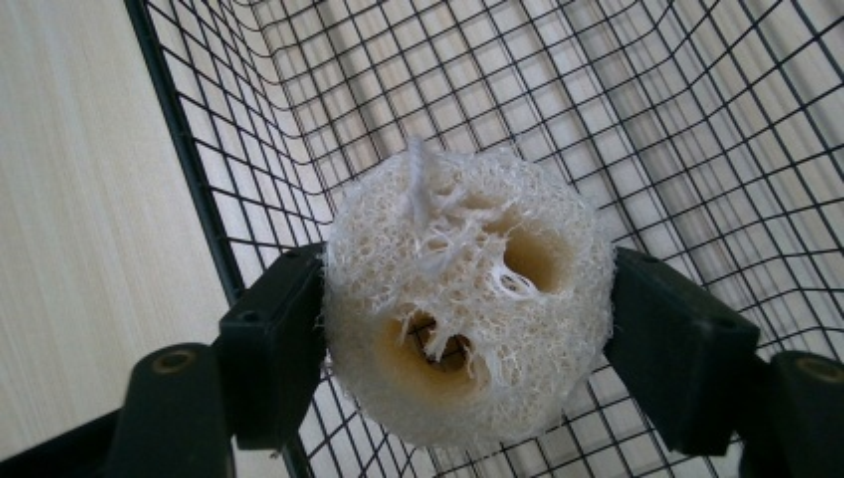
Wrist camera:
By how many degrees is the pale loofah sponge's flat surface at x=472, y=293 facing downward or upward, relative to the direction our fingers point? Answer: 15° upward
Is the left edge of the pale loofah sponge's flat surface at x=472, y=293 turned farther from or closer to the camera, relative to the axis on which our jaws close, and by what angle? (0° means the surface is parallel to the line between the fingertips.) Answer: 1° farther from the camera
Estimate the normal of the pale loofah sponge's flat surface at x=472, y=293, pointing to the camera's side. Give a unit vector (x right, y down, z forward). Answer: x=-0.01, y=0.05, z=-1.00
